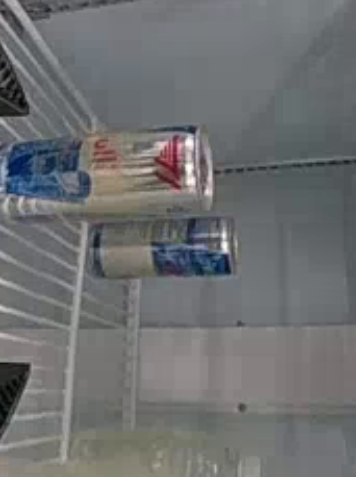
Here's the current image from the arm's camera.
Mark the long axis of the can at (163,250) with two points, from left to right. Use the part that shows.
(90,254) and (235,246)
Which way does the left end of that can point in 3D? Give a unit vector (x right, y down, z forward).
(-0.97, 0.06, 0.23)
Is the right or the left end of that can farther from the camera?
The left end.
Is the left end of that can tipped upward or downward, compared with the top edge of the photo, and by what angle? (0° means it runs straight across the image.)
Downward by 3°.
